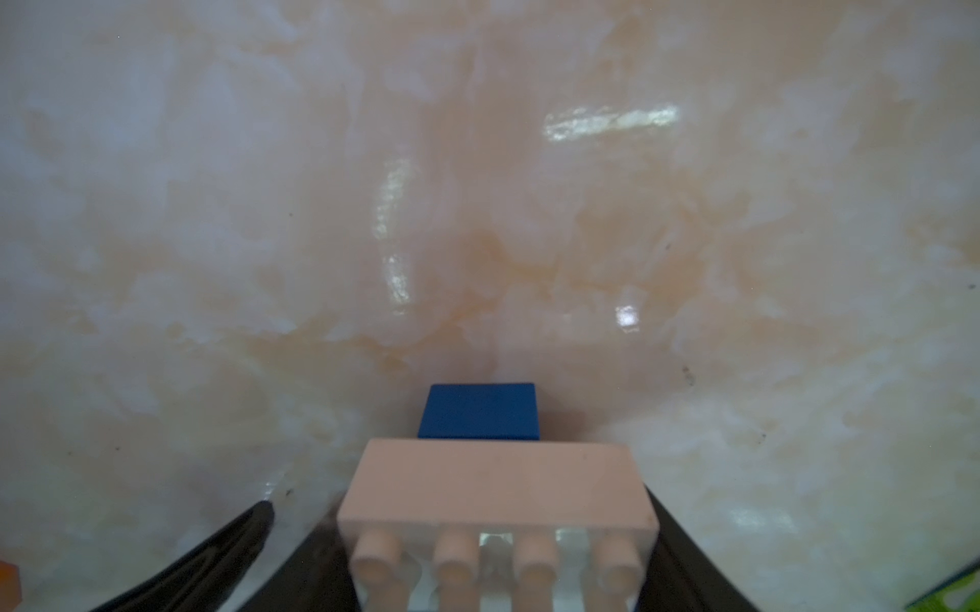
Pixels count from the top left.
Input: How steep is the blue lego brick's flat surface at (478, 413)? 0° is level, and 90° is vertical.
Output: 88 degrees
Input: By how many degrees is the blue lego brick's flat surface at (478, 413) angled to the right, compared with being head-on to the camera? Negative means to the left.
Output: -4
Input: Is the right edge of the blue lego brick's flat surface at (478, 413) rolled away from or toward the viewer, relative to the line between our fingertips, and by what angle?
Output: 2 degrees toward the viewer
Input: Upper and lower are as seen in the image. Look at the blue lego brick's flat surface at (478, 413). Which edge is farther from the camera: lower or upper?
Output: the upper edge
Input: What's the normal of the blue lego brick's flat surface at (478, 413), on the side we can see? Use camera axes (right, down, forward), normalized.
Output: (-0.03, -0.89, -0.46)
